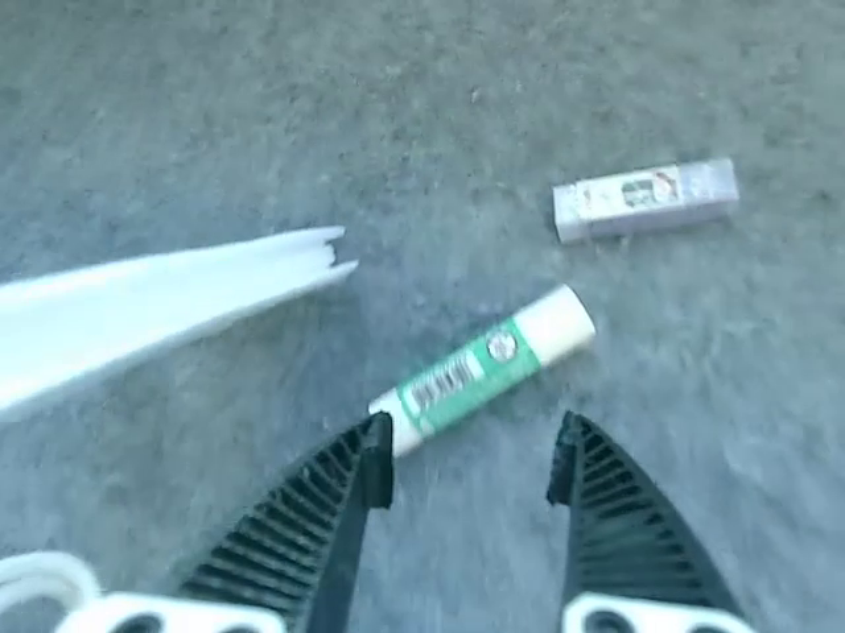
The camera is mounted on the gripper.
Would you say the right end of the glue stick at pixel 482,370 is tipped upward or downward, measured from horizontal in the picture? upward
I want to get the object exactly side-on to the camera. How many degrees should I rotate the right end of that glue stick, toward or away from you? turn it away from me by 5°
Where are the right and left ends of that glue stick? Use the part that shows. 583,305 and 383,435
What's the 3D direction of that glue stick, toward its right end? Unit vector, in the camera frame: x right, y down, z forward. [0.83, -0.55, -0.12]
